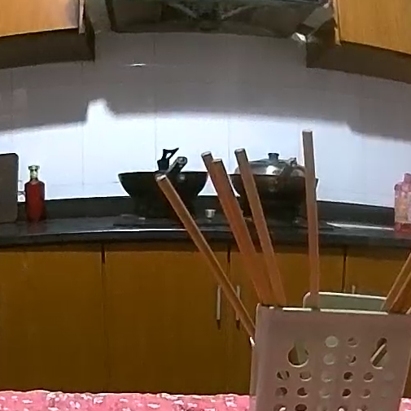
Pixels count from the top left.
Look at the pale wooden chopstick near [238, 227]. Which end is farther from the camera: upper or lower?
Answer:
the lower end
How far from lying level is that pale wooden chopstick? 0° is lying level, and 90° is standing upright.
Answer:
59°
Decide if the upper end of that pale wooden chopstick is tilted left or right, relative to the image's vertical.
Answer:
left
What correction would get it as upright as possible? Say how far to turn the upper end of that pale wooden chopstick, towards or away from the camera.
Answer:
turn it away from the camera by 24°
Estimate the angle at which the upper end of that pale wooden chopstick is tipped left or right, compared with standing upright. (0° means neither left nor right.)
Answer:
left by 21°
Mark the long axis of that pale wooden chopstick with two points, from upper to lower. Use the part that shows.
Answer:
[208, 151] and [265, 304]
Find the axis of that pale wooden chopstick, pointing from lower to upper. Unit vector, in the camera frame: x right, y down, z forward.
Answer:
x=-0.34, y=-0.86, z=-0.37
